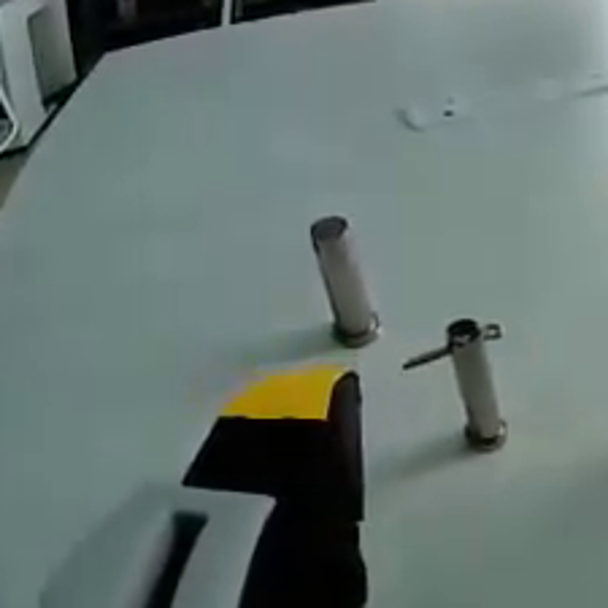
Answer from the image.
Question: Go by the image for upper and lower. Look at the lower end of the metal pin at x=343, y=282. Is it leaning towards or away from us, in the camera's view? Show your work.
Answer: Ends: lower x=364, y=346; upper x=325, y=217
Axis, upper to lower (right, down, forward): x=0.26, y=0.75, z=0.61
Result: away

